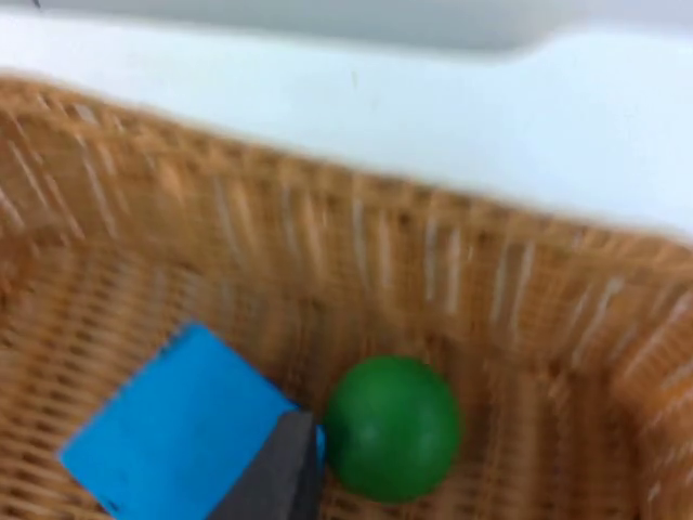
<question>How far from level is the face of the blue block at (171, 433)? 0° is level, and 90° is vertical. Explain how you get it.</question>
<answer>Normal (right, down, forward): (0.03, -0.48, -0.88)
Up: (0.03, -0.54, -0.84)
Result: 4 degrees</answer>
